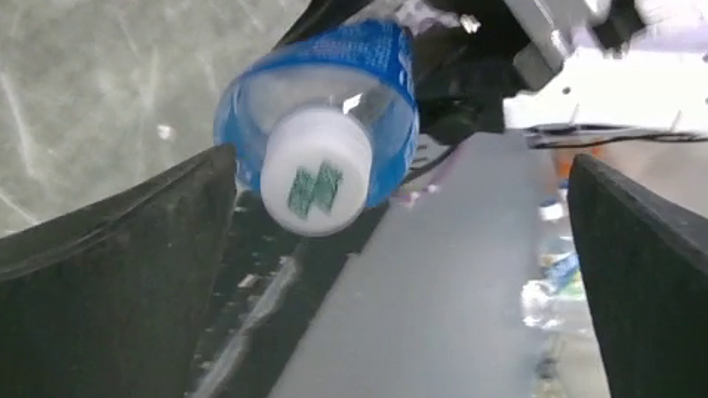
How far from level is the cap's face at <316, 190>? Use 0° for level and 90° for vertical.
54°
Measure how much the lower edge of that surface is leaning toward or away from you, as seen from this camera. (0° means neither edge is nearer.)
28° away from me
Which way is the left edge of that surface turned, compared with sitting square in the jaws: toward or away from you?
toward me
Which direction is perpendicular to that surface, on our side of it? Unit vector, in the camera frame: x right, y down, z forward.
(0.02, 0.48, -0.88)
